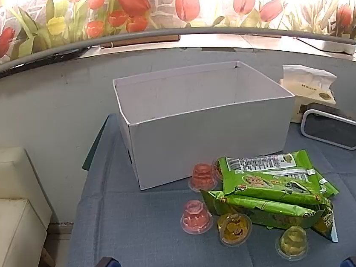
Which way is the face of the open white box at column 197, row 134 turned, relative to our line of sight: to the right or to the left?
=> to the right
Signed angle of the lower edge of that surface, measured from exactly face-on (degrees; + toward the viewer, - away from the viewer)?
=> -32
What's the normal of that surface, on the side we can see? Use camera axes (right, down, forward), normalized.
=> [0.33, 0.48, -0.81]
